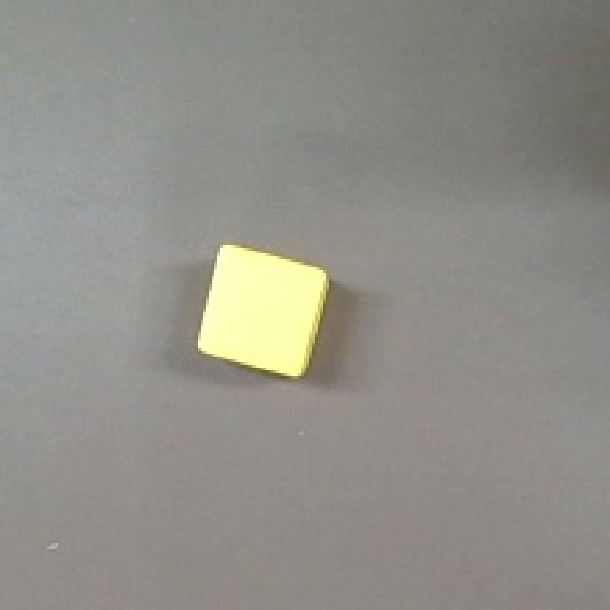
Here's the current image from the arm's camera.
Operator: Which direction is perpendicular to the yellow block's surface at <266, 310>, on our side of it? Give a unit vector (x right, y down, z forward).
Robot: [-0.02, -0.05, -1.00]
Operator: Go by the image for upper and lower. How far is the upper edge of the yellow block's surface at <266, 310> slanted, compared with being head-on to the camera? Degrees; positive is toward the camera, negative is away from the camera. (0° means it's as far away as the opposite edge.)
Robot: -3
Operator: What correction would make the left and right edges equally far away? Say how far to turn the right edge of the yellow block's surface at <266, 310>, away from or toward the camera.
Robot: turn it away from the camera by 3°
